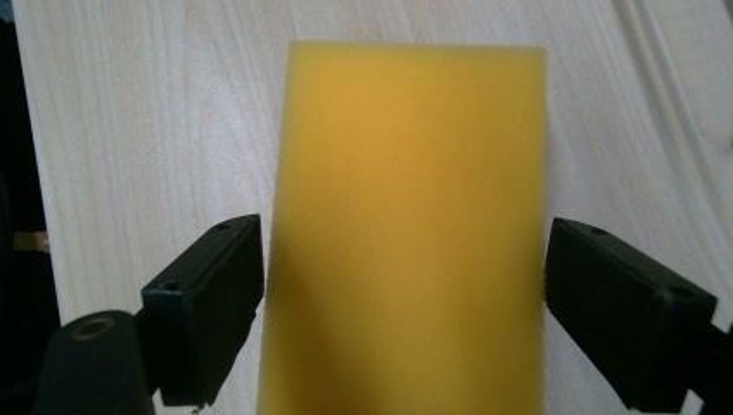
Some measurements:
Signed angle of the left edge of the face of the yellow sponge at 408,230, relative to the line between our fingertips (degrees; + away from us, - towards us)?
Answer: 2
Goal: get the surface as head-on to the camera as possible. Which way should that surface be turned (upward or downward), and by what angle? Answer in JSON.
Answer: {"turn": "down", "degrees": 2}
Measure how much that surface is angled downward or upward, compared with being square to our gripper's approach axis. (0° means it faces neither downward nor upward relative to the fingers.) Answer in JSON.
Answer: {"direction": "up", "degrees": 23}
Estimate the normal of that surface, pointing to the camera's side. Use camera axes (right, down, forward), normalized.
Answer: [-0.02, -0.09, -1.00]
